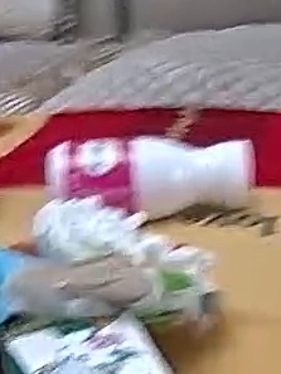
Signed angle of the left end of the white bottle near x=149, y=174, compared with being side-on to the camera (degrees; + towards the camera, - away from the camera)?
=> 7
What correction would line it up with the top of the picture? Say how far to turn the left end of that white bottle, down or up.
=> Turn it down by 4°.
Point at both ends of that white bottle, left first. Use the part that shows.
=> x=46, y=168 and x=252, y=184
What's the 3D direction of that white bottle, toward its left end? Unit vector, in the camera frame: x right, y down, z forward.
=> (-0.99, -0.08, -0.11)
